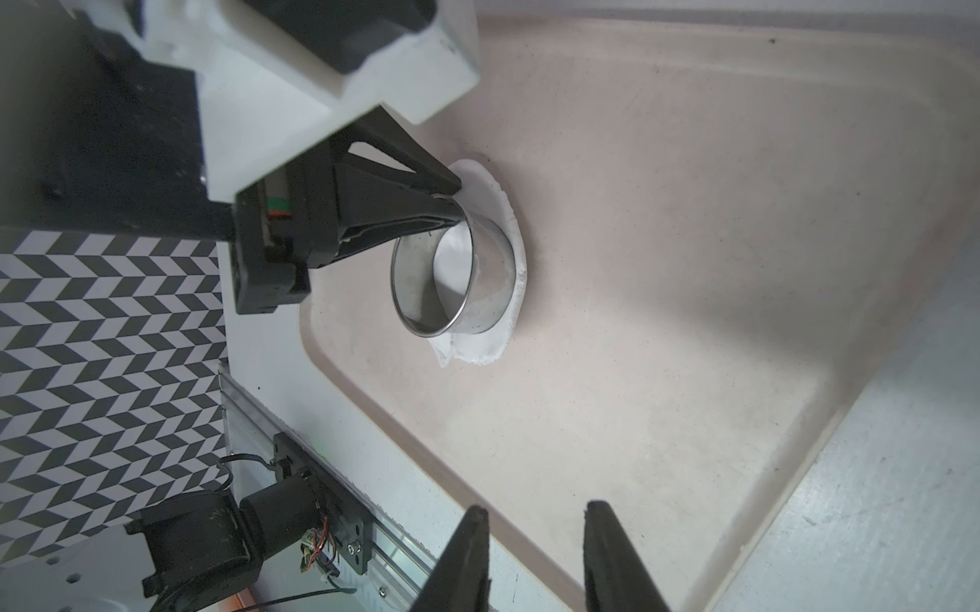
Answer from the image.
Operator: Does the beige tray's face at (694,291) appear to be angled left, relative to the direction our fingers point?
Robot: Yes.
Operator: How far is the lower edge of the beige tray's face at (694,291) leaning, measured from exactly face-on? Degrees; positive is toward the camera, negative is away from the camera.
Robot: -6
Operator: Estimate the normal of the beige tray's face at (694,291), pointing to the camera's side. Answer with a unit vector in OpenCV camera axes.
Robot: [-0.58, 0.14, -0.80]
